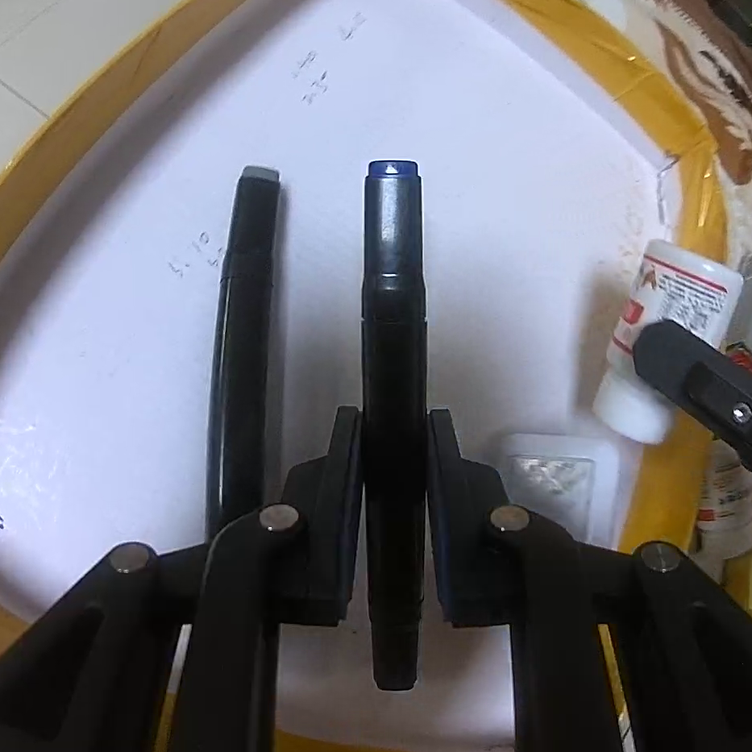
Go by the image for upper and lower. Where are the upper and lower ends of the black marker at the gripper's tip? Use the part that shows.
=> (392, 161) and (396, 689)
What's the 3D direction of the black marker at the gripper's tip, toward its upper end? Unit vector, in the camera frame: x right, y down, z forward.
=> x=-0.01, y=-0.99, z=-0.12
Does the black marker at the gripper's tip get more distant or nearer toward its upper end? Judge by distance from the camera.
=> nearer
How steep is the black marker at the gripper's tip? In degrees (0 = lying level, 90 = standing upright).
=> 13°
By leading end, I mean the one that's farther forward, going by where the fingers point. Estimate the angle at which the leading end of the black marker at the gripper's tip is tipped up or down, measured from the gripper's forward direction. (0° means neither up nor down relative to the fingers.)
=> 72° up
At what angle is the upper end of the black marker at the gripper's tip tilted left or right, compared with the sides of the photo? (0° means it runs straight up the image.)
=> 0°
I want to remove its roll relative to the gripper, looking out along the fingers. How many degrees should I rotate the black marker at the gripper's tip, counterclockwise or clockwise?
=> turn it 1° clockwise
